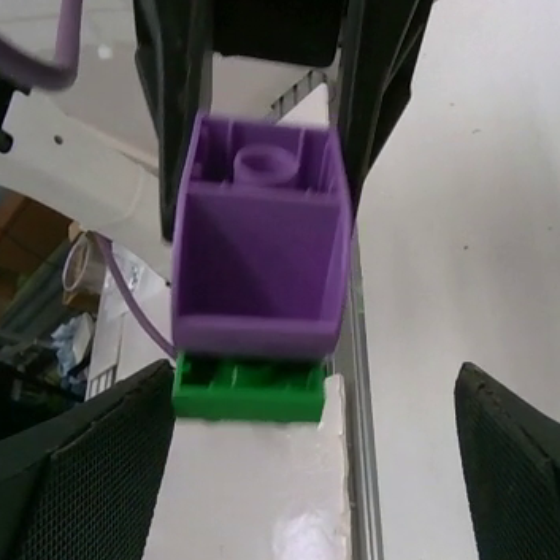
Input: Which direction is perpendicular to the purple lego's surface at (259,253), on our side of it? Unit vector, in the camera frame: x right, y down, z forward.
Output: x=0.06, y=0.18, z=-0.98
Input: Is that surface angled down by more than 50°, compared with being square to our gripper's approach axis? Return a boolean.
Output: false
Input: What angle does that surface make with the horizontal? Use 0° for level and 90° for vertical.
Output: 66°
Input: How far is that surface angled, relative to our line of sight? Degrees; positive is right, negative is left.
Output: 2
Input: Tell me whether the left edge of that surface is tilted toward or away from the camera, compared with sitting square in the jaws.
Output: toward
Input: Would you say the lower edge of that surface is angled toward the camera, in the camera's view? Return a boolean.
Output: false
